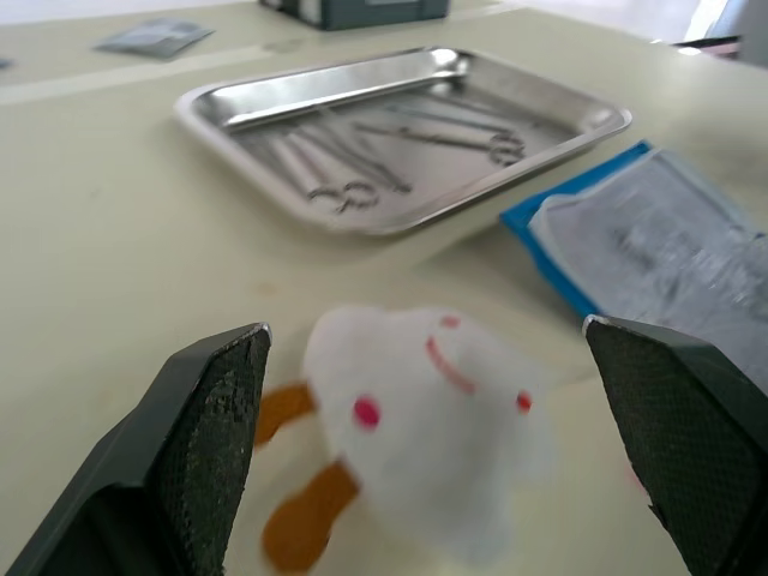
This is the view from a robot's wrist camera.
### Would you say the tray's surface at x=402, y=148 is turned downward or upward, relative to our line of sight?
upward

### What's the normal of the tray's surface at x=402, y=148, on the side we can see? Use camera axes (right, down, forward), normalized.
[0.07, -0.74, -0.66]

